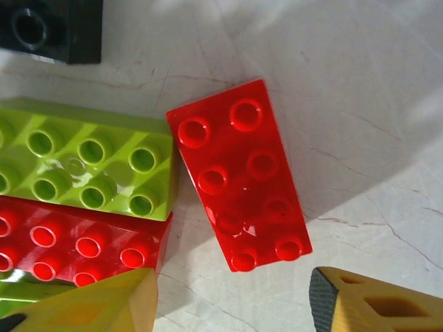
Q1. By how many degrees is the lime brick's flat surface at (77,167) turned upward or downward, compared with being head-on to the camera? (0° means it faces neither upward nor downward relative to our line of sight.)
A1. downward by 20°

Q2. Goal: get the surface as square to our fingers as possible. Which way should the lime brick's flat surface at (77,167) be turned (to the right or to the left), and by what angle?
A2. 0°

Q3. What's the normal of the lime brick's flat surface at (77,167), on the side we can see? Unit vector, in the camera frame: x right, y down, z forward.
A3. x=-0.04, y=0.29, z=-0.96

